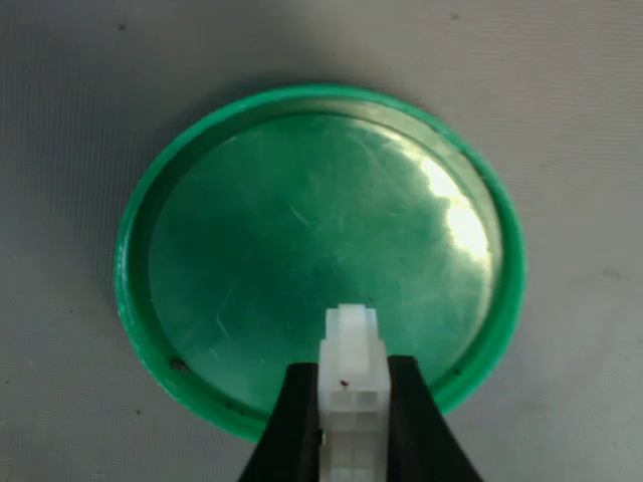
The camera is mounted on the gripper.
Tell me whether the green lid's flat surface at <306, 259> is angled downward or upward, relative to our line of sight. Downward.
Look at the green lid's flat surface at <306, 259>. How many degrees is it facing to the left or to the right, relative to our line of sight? To the right by 4 degrees.
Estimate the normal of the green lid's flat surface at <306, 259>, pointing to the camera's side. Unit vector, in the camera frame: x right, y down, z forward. x=0.09, y=0.36, z=-0.93
